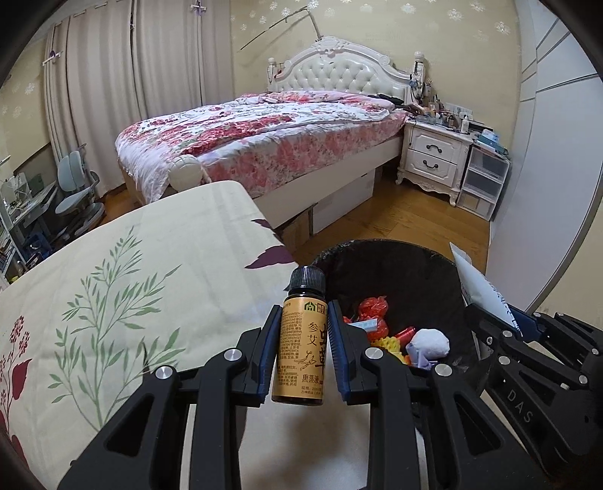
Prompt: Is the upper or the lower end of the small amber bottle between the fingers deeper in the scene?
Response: upper

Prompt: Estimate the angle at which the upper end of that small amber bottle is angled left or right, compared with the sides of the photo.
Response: right by 5°

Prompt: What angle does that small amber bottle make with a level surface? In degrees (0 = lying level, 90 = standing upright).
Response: 13°

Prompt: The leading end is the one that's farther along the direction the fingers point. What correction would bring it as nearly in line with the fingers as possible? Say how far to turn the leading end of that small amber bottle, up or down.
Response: turn it down by 40°

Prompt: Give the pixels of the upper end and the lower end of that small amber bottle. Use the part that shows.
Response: (308,266) and (296,404)

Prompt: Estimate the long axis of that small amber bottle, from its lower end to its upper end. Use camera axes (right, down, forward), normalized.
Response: [0.08, -0.80, 0.60]

